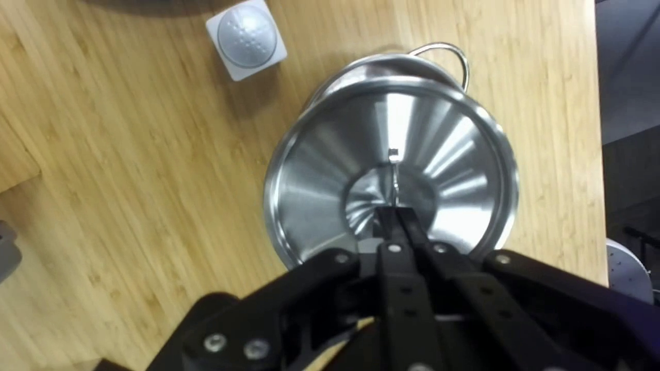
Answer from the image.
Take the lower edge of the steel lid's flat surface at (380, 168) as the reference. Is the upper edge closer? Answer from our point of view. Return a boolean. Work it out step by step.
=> Normal (right, down, forward): [-0.02, 0.27, -0.96]
Result: True
